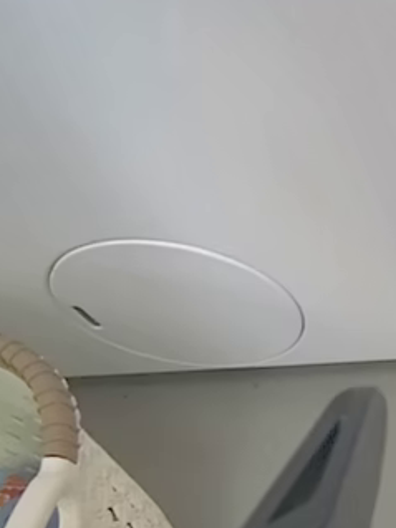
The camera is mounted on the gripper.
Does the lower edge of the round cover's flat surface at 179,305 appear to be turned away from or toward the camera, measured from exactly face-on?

Away from the camera.

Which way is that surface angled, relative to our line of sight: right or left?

Left.

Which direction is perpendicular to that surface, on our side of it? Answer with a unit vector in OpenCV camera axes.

[-0.22, 0.83, -0.52]

